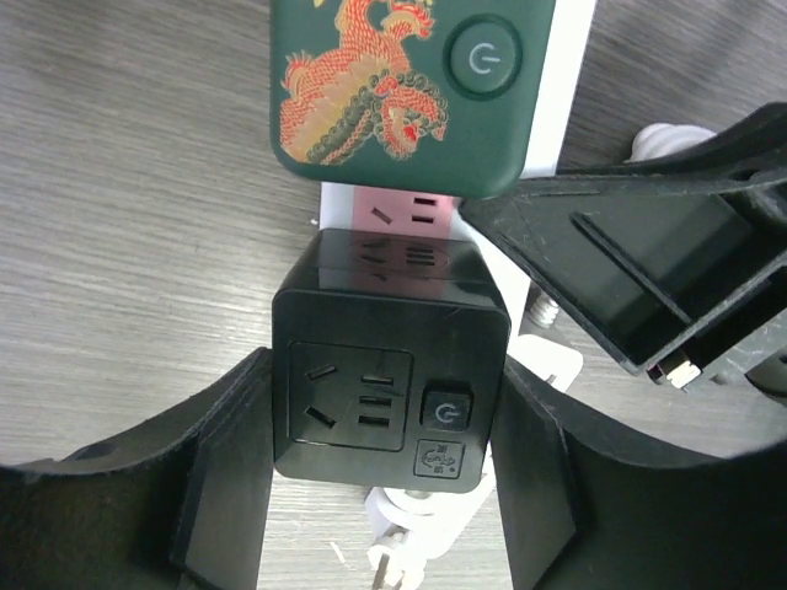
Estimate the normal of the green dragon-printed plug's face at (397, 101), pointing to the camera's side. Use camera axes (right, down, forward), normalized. (-0.08, 0.41, -0.91)
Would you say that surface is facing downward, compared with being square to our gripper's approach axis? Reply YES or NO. NO
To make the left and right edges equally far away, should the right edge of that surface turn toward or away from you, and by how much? turn it away from me by 4 degrees
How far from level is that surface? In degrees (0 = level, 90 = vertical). 19 degrees
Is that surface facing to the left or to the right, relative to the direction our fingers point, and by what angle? to the left by 6 degrees
